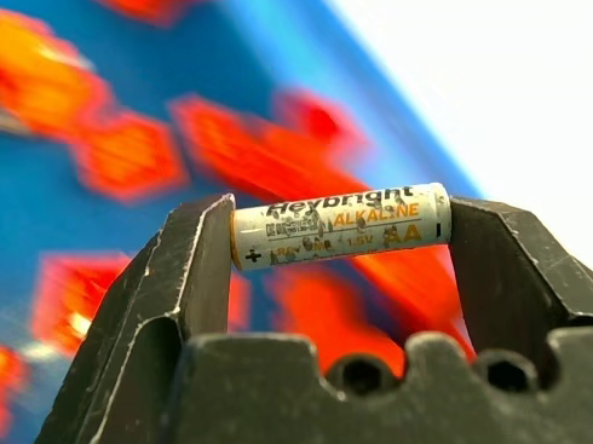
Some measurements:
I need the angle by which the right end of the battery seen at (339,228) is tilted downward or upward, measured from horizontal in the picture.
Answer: 8 deg upward
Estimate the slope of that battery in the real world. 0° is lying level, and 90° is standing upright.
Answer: 14 deg
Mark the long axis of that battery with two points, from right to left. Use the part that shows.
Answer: (451,212) and (231,243)
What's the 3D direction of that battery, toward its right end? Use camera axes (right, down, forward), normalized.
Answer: x=0.98, y=-0.14, z=-0.13
